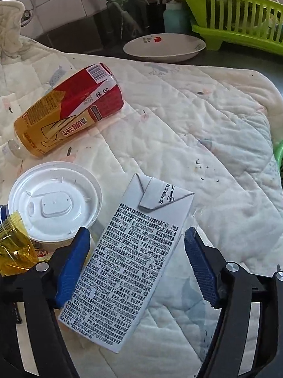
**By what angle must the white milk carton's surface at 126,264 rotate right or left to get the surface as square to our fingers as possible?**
turn it right by 10°

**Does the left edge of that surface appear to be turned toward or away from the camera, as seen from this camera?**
away from the camera

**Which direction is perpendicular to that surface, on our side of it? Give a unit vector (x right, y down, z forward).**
x=-0.09, y=-0.46, z=-0.88

